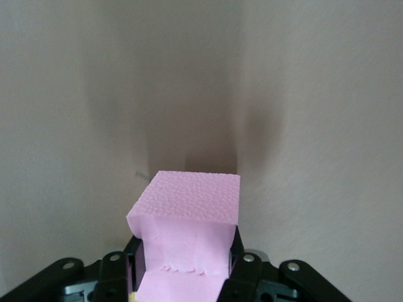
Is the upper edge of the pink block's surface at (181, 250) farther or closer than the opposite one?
Closer
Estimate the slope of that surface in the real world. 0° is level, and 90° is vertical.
3 degrees
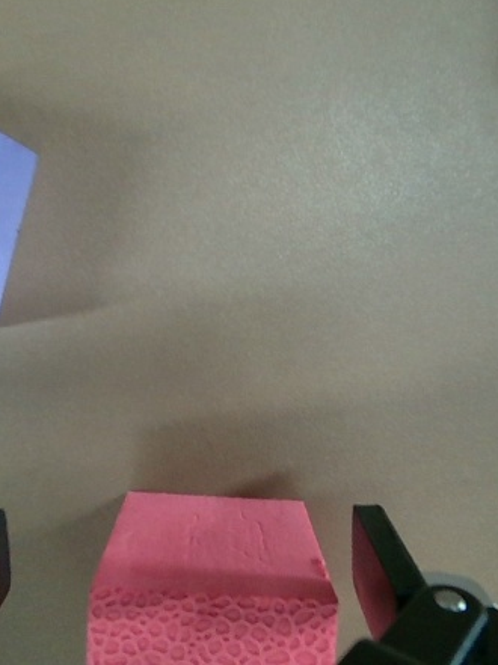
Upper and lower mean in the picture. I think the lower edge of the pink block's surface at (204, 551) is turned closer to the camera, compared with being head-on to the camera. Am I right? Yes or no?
Yes
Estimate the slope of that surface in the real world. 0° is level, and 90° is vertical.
89 degrees
